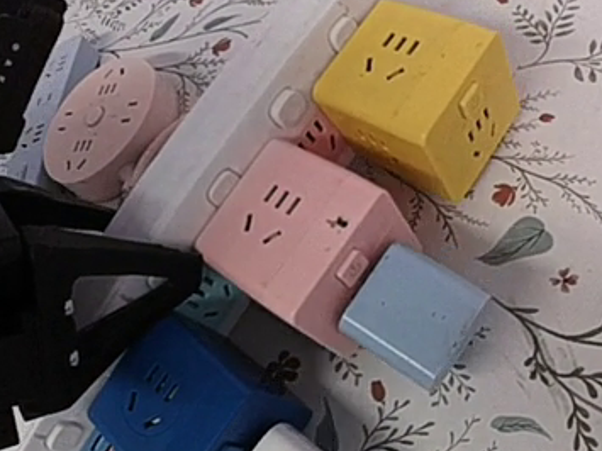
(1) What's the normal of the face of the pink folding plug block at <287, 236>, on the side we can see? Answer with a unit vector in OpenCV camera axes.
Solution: x=-0.42, y=-0.44, z=-0.79
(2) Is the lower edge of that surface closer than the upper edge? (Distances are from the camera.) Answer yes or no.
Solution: yes
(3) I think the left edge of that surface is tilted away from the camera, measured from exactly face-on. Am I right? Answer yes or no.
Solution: yes
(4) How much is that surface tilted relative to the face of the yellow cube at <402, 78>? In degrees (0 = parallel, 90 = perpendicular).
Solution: 4°
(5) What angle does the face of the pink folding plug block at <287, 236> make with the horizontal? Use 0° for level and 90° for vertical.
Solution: 1°
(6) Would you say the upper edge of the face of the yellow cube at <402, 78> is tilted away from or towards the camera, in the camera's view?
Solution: away
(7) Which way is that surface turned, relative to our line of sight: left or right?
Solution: left
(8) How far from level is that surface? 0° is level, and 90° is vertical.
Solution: 3°
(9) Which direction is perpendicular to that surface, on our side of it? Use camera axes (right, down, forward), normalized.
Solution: x=-0.42, y=-0.38, z=-0.82
